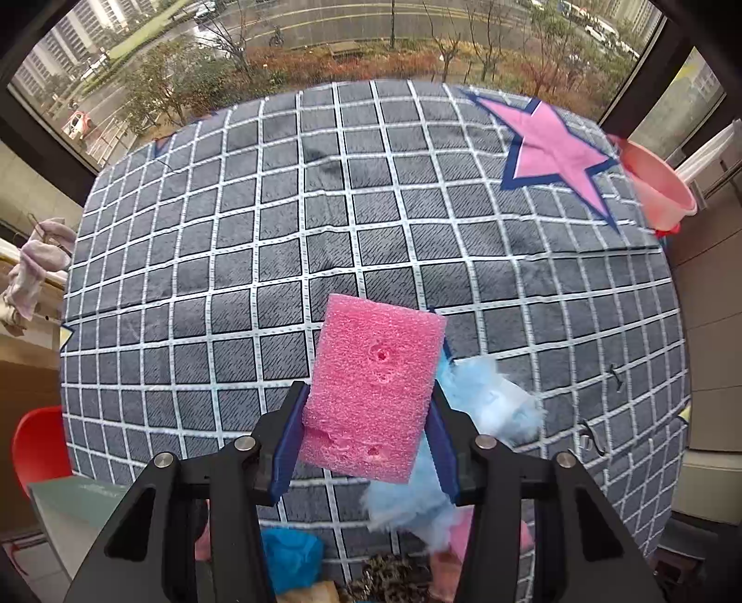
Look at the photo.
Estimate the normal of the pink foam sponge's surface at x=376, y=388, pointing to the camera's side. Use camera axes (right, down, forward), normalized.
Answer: x=-0.02, y=-0.21, z=-0.98
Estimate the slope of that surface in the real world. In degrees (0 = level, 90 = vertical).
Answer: 4°
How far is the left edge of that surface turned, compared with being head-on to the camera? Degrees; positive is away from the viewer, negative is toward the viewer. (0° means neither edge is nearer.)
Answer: 0
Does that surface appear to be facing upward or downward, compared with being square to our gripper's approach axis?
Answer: up
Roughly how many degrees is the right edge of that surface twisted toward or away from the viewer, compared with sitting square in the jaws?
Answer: 3° toward
